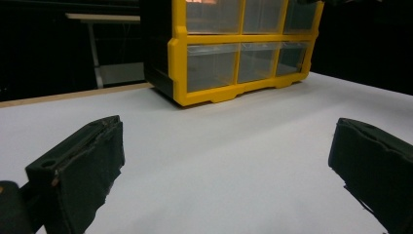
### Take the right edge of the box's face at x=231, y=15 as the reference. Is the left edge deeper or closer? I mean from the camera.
closer

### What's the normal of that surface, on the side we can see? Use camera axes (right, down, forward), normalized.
x=0.58, y=0.38, z=-0.72

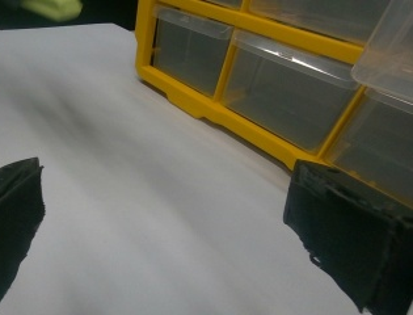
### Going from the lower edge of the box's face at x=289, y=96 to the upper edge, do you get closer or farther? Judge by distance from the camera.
closer

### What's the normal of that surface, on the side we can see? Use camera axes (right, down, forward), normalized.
x=-0.65, y=0.35, z=-0.67

